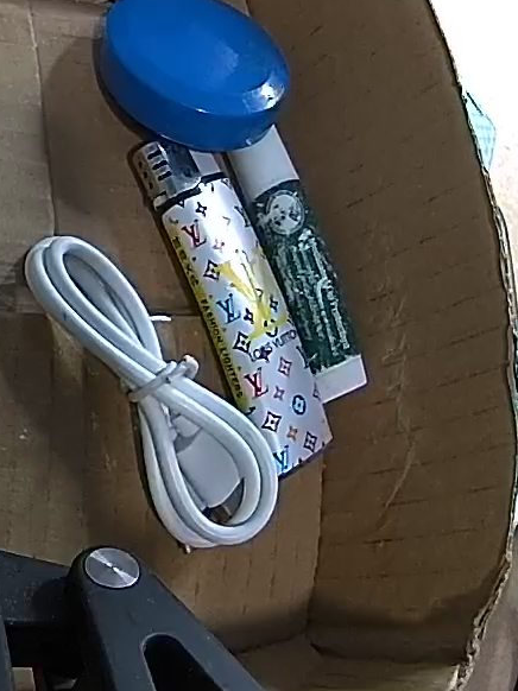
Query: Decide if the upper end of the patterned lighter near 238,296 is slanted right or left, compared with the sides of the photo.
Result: Left
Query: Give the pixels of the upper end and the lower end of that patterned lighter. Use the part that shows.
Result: 161,133 and 297,467
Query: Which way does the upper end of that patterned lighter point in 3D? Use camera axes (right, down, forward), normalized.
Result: x=-0.42, y=-0.91, z=0.02
